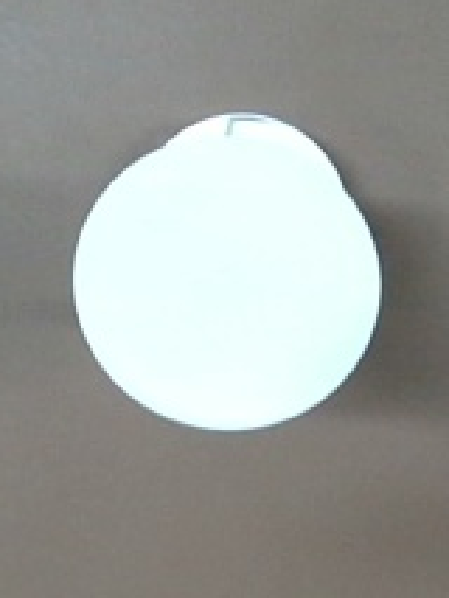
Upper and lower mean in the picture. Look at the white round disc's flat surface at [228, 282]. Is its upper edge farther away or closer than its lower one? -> farther away
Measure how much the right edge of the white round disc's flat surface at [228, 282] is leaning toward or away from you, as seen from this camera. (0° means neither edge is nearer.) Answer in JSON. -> {"direction": "away", "degrees": 3}
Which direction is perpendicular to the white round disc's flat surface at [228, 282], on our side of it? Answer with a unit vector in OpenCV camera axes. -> [0.04, -0.16, -0.99]
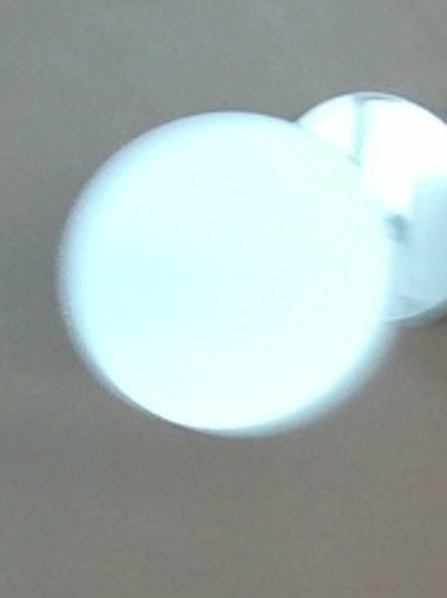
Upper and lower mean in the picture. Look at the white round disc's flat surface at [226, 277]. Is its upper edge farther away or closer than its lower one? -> farther away
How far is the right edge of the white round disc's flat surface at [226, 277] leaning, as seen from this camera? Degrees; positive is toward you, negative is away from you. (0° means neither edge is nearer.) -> 22
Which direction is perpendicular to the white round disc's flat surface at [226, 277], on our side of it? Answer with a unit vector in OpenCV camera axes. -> [-0.37, -0.14, -0.92]
